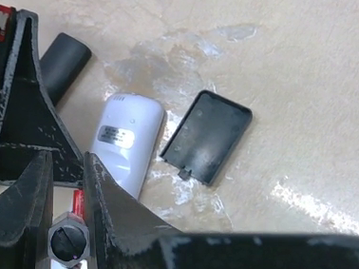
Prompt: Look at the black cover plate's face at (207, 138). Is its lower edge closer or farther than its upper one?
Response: closer

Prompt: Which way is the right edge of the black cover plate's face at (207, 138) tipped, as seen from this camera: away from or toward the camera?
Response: toward the camera

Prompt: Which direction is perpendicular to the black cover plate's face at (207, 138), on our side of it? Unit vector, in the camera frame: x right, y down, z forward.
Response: [-0.24, -0.25, -0.94]

